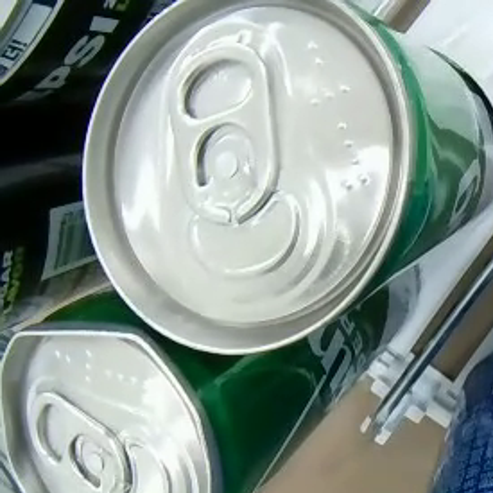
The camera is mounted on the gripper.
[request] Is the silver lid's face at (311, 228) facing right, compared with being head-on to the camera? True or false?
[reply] False.
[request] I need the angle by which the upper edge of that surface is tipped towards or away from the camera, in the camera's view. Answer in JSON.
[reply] {"direction": "towards", "degrees": 6}
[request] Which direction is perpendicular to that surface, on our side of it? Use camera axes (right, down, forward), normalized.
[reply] x=-0.42, y=0.13, z=-0.90
